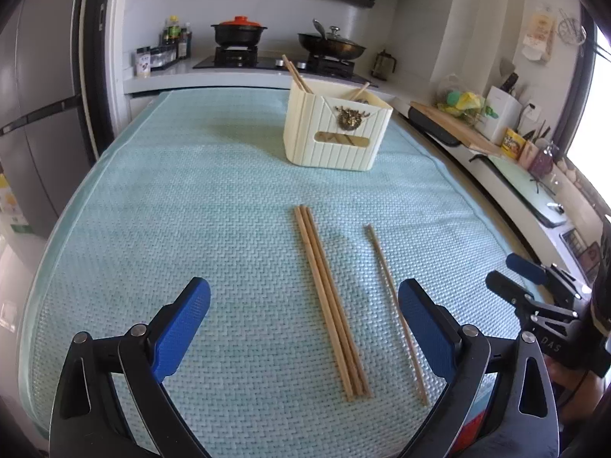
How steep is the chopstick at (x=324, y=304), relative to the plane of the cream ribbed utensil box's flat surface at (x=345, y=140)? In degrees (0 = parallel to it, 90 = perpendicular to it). 86°
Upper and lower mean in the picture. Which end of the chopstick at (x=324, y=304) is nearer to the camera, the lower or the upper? Lower
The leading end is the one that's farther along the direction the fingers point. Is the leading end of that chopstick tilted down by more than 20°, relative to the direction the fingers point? No
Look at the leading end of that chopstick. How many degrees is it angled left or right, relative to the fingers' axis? 13° left
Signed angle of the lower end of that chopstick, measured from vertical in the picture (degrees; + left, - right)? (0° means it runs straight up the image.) -16
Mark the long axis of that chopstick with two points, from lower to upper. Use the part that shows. (x=352, y=400) and (x=297, y=206)
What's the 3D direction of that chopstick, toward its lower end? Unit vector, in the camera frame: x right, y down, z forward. x=0.21, y=0.73, z=-0.65
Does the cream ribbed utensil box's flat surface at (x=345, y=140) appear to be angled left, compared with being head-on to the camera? No
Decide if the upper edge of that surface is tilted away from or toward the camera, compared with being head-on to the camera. Toward
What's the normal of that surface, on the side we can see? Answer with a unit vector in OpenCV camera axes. x=0.15, y=0.74, z=-0.66
